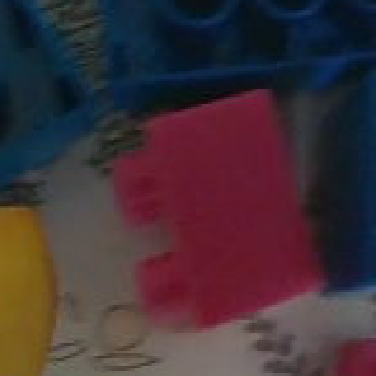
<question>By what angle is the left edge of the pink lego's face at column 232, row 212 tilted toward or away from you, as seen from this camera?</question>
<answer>5° toward me</answer>
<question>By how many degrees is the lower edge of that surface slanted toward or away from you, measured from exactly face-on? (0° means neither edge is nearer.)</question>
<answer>6° toward me</answer>
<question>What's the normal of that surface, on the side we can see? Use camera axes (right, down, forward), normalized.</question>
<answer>x=0.04, y=-0.12, z=-0.99</answer>
